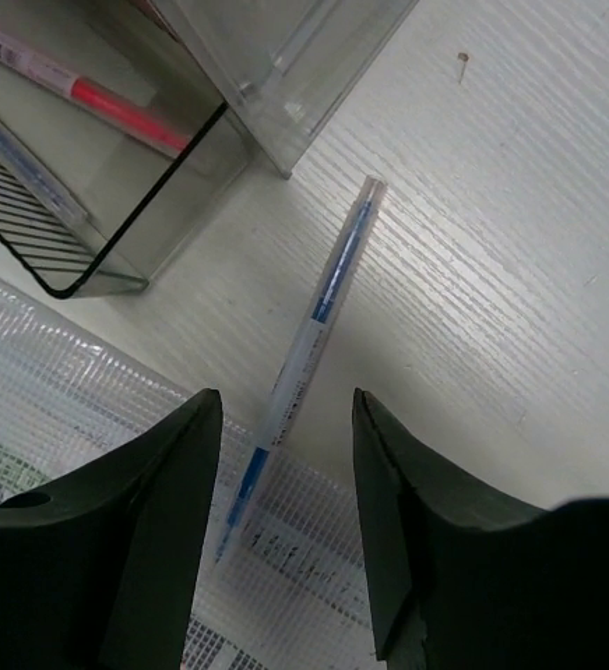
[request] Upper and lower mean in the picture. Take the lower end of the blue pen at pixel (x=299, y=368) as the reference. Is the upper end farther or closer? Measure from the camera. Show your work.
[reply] Ends: upper (x=379, y=179); lower (x=217, y=563)
Axis, lower to upper (right, down, forward): [0.39, -0.92, -0.08]
Result: Closer.
